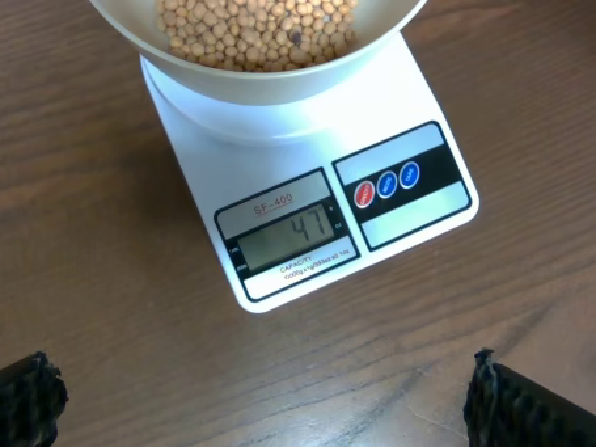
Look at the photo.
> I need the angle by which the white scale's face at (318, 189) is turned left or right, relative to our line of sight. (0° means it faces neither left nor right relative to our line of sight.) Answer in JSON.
{"direction": "right", "degrees": 10}
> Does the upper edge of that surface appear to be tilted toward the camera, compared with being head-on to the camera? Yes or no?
No
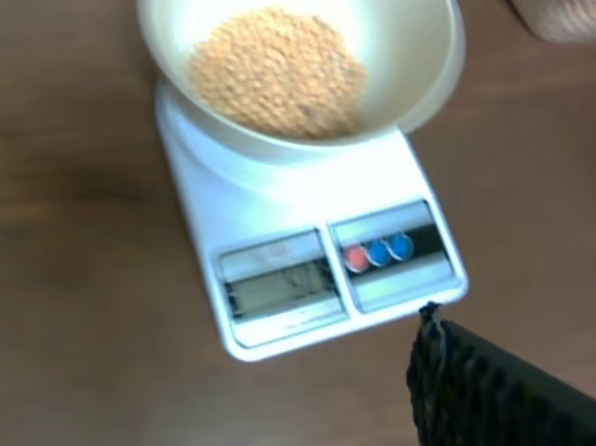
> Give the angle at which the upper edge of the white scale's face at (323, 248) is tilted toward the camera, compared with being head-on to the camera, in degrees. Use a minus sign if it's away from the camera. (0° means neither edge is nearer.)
-9
